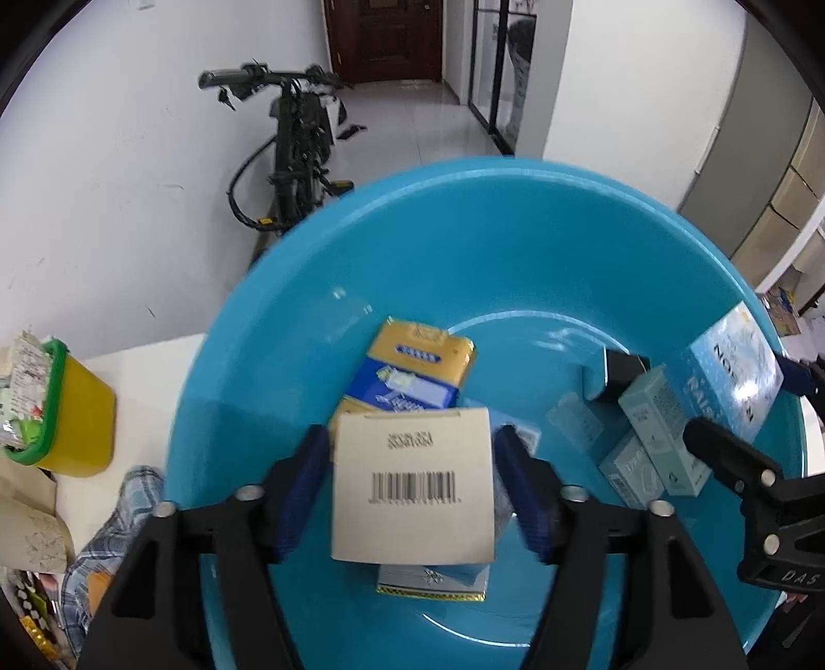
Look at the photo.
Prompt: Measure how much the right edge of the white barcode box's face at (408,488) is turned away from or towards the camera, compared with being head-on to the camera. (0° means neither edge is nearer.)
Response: Towards by 6°

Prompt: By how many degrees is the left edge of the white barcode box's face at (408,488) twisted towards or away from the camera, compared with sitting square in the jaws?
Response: Away by 6°

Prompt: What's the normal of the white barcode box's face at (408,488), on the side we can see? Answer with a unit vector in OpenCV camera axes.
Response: (-0.09, -0.55, -0.83)

